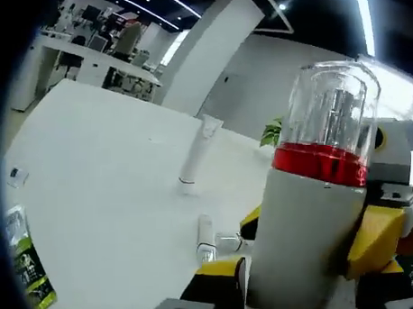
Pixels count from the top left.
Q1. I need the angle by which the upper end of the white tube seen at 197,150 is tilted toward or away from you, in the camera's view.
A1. Toward by 17°.

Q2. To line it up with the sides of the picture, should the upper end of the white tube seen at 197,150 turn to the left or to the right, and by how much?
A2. Turn it left by 25°.

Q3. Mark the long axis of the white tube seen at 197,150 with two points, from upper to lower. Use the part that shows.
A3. 214,117 and 183,184

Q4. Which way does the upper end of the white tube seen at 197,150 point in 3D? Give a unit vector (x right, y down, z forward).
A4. (0.42, -0.86, -0.28)

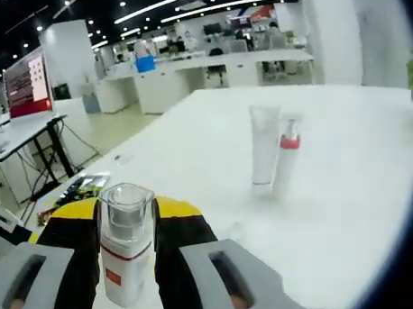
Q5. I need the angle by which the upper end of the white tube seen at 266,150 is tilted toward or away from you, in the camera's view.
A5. Toward by 28°.

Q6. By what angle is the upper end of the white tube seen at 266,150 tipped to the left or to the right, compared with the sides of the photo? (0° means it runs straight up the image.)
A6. Right by 3°.

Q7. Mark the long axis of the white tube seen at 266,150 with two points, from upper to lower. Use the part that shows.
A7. 266,105 and 260,195

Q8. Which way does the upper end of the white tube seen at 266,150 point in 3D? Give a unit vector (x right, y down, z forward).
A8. (-0.08, -0.89, -0.45)

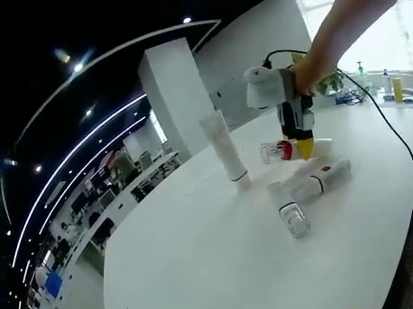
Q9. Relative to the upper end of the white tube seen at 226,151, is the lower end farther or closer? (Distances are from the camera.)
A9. Farther.

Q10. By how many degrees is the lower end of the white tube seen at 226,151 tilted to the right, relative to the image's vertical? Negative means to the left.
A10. 27

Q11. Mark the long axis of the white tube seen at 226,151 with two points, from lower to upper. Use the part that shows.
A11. 245,187 and 208,115

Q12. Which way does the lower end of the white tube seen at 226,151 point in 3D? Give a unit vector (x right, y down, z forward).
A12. (0.50, 0.85, 0.14)

